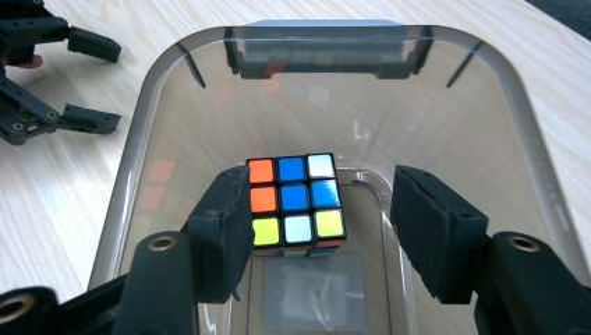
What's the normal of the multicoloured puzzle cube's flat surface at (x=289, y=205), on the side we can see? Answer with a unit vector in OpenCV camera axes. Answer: x=0.01, y=-0.38, z=-0.92
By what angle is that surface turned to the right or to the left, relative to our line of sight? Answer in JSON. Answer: {"direction": "left", "degrees": 1}
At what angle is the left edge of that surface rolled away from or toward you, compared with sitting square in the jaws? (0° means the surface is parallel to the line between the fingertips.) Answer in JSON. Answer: {"direction": "none", "degrees": 0}
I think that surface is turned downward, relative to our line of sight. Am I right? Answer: no
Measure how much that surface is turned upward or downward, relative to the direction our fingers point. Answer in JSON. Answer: {"direction": "up", "degrees": 41}
